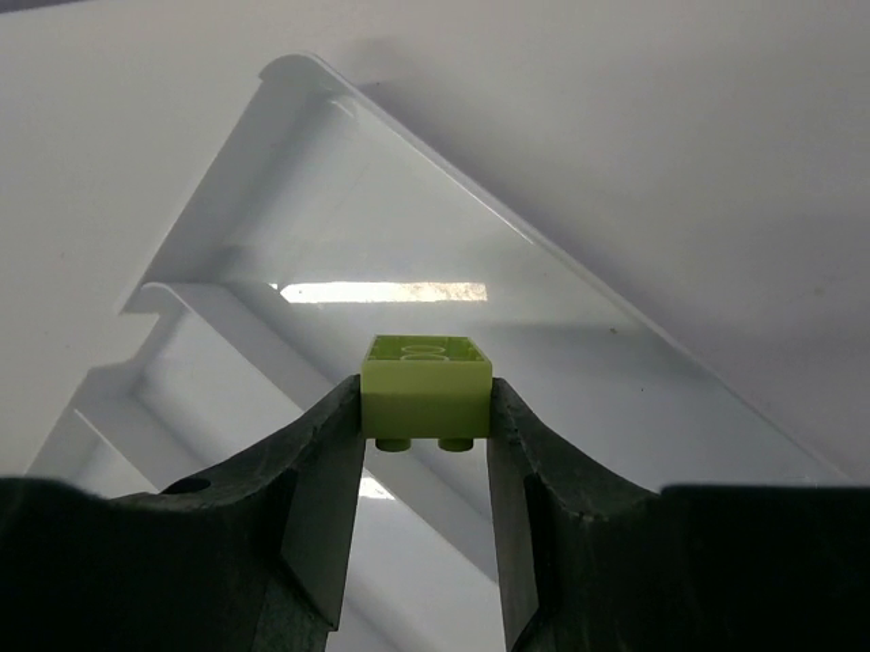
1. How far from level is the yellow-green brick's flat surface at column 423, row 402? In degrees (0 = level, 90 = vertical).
12°.
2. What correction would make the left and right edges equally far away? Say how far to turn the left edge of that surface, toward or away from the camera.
Turn it 5° toward the camera.
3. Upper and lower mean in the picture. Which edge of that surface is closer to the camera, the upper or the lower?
Upper.
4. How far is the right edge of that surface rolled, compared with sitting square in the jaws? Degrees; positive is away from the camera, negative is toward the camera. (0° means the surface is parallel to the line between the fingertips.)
-1
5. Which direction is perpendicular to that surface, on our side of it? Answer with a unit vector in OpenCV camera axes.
x=-0.06, y=0.16, z=-0.99
